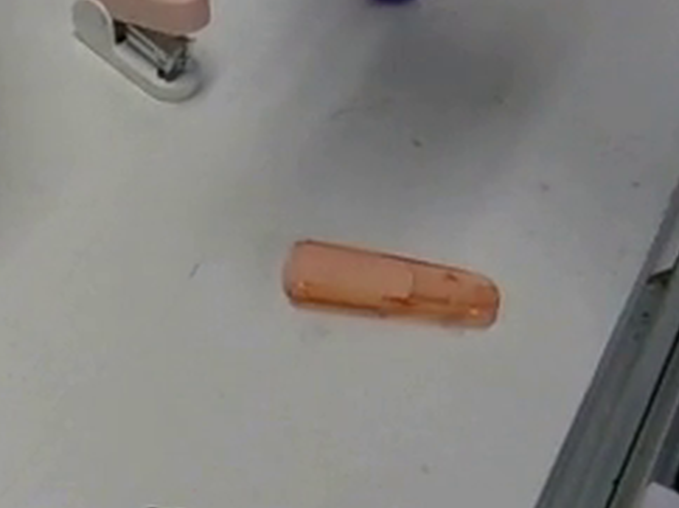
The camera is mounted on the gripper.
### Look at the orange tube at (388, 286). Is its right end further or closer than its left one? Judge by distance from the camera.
further

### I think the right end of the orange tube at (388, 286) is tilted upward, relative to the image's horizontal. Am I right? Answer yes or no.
no

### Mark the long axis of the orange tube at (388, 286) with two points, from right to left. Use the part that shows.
(501, 304) and (283, 270)

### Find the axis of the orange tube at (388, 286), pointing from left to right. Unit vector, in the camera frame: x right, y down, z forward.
(0.95, 0.18, 0.27)

